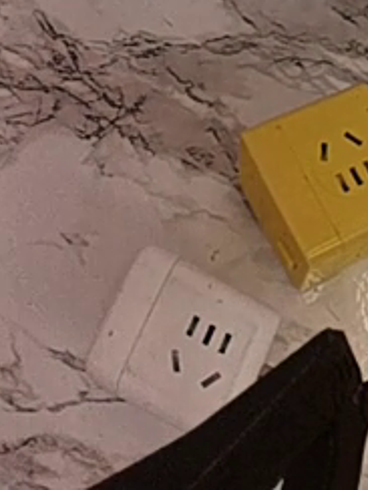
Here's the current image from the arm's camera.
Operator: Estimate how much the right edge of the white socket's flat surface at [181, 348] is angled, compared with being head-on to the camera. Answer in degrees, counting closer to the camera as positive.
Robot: 5
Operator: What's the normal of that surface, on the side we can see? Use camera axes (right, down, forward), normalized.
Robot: x=-0.06, y=-0.23, z=-0.97
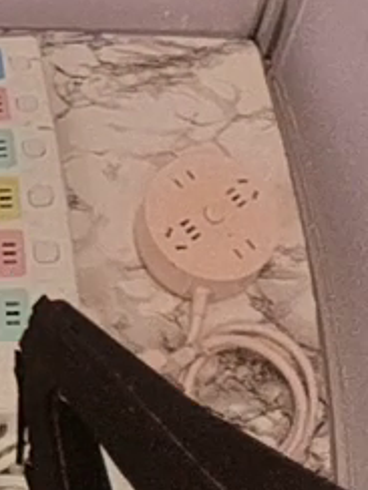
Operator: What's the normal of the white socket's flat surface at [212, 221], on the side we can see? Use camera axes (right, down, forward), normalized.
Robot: x=0.27, y=-0.52, z=-0.81
